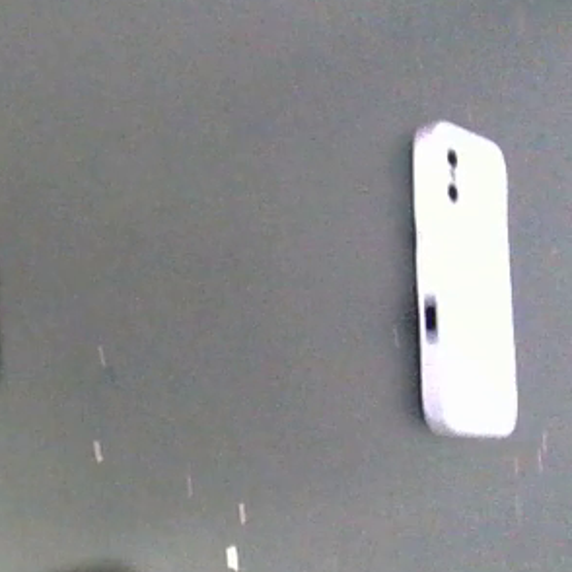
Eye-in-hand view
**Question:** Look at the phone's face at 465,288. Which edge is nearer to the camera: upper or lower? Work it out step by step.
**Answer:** Normal (right, down, forward): (0.80, -0.14, -0.58)
Result: the lower edge

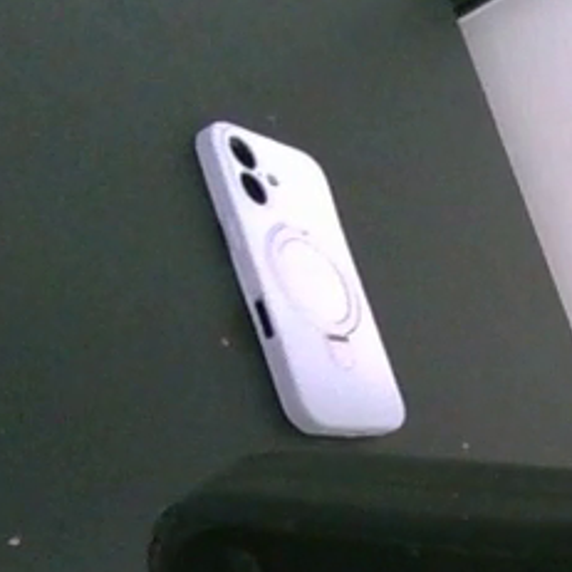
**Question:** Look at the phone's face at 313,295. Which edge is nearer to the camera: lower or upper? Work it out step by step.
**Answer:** Normal (right, down, forward): (0.70, -0.43, -0.57)
Result: the lower edge

